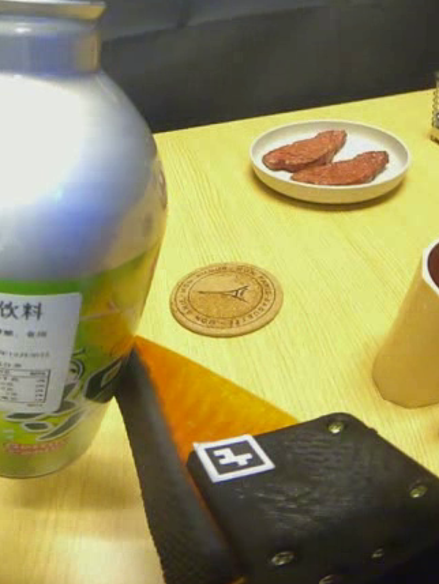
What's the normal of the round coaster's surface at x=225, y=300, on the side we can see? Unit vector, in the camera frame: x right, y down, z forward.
(0.01, -0.65, -0.76)
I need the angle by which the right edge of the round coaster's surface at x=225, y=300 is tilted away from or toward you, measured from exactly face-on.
1° away from me.
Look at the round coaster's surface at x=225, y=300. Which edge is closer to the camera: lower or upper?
The lower edge.
